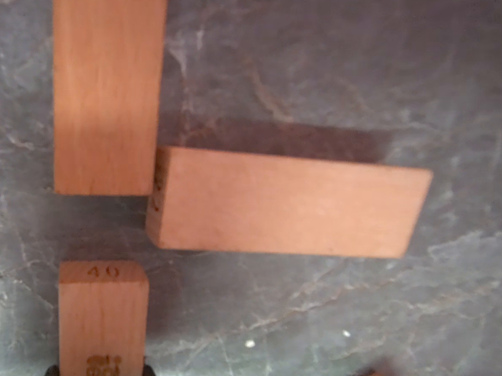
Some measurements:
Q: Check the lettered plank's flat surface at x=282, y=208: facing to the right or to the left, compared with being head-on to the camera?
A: to the right
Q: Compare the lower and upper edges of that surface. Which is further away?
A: the lower edge
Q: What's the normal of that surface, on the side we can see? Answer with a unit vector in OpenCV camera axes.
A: [0.55, 0.19, -0.81]
